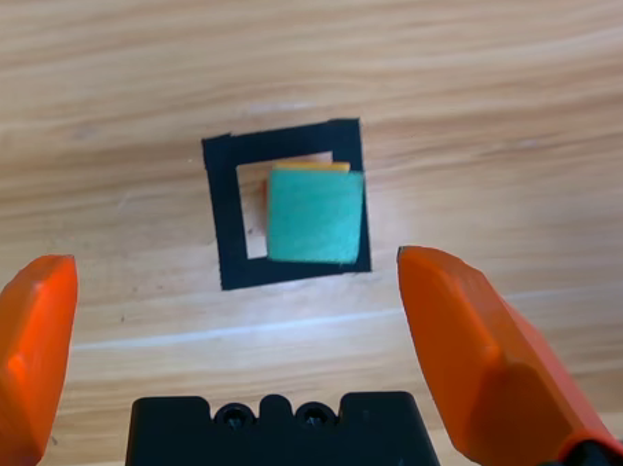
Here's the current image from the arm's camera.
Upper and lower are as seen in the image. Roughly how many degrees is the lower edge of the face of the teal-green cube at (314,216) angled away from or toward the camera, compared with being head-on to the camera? Away by 8°.
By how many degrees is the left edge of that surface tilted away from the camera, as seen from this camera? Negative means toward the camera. -3
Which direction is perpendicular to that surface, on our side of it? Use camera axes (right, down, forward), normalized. x=0.05, y=0.16, z=-0.99
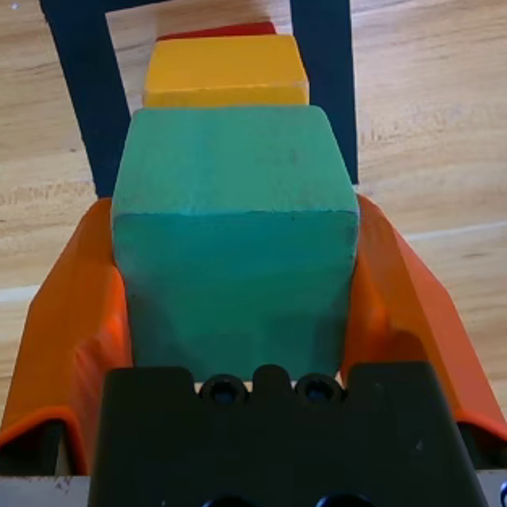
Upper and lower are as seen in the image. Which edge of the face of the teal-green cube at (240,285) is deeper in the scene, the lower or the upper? Lower.
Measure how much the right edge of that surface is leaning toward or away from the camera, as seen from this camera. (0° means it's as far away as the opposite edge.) Away by 3°.
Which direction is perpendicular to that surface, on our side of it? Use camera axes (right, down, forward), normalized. x=0.06, y=0.53, z=-0.84
